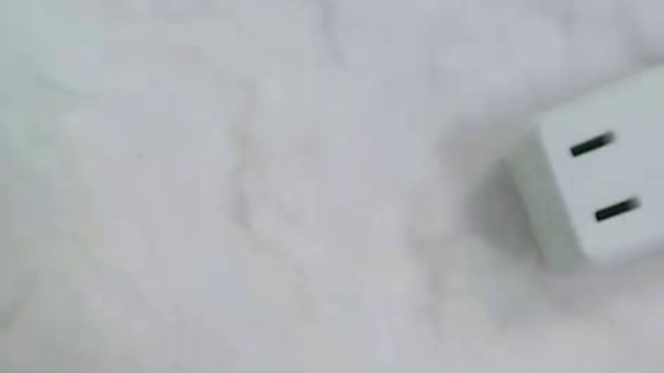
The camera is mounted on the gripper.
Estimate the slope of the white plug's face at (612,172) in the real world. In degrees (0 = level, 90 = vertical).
5 deg.
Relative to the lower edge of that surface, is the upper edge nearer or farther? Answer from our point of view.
Farther.
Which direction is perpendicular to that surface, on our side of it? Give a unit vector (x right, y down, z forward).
[-0.18, -0.23, -0.96]
